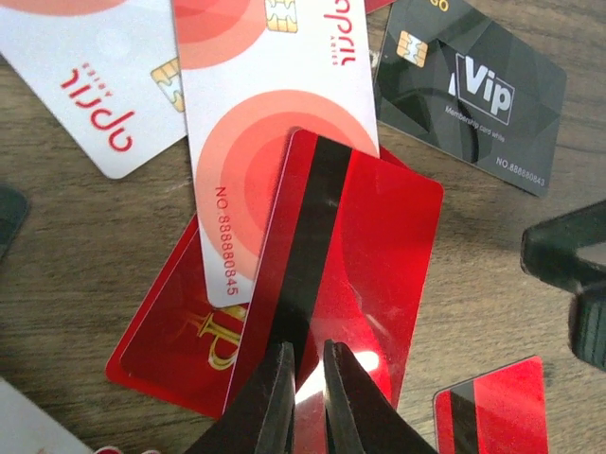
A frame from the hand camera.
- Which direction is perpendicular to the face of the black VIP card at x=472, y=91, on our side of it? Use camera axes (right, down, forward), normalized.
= [0.39, -0.01, -0.92]
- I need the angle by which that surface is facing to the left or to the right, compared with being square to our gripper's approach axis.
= to the right by 26°
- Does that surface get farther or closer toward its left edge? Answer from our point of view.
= closer
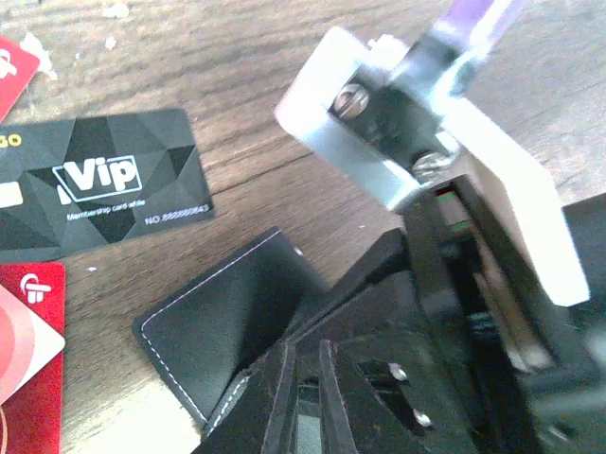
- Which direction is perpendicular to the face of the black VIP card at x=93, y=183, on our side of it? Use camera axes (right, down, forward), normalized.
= [0.42, -0.16, -0.89]
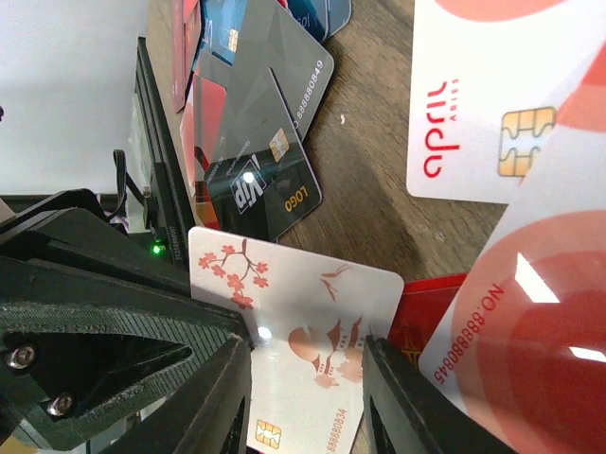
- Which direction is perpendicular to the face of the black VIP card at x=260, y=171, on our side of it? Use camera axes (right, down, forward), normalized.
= [-0.81, 0.18, -0.56]
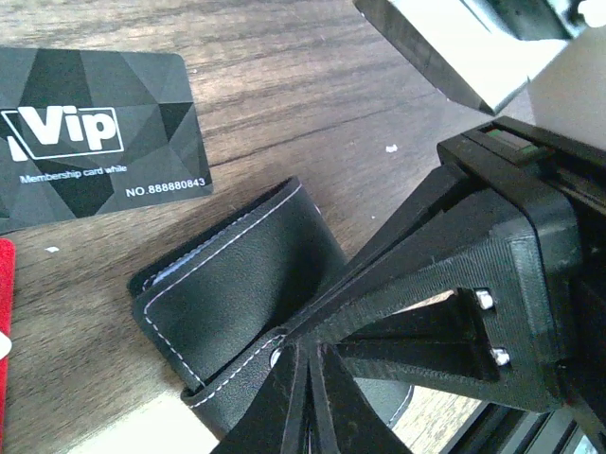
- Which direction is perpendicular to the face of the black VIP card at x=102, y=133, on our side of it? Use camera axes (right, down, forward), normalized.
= [0.52, -0.09, -0.85]
